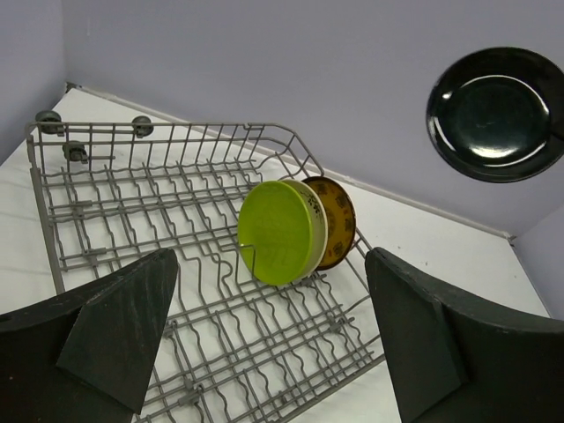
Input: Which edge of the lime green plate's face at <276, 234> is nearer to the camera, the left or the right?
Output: Right.
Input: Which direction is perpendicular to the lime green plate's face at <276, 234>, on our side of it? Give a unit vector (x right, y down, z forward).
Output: (-0.68, 0.02, -0.73)
